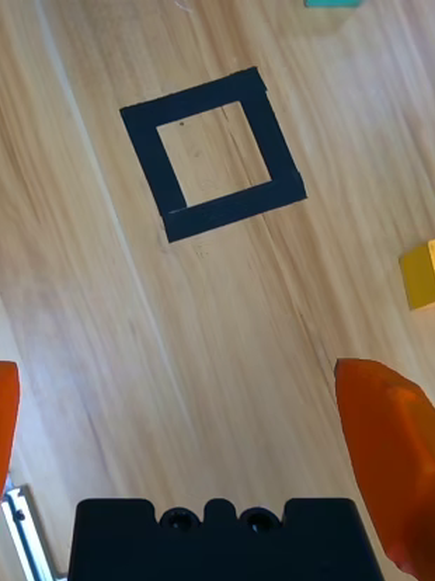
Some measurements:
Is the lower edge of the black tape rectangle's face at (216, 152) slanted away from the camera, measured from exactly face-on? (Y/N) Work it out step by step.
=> Normal (right, down, forward): x=0.15, y=-0.19, z=-0.97
Result: N
